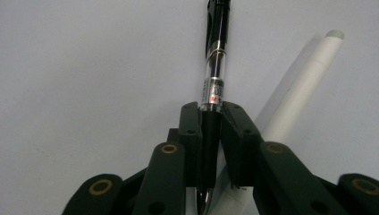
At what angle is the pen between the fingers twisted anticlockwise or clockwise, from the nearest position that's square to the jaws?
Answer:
clockwise by 5 deg
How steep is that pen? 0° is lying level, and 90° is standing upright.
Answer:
4 deg
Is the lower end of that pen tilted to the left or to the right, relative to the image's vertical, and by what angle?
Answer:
to the left by 3 deg
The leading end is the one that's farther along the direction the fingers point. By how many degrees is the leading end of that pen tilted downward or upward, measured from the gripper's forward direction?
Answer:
upward by 59 deg
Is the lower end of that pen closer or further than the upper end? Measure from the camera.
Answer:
closer
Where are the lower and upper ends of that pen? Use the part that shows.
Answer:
(x=206, y=214) and (x=218, y=0)
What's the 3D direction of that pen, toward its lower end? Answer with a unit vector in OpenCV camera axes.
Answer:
x=-0.08, y=0.97, z=-0.23
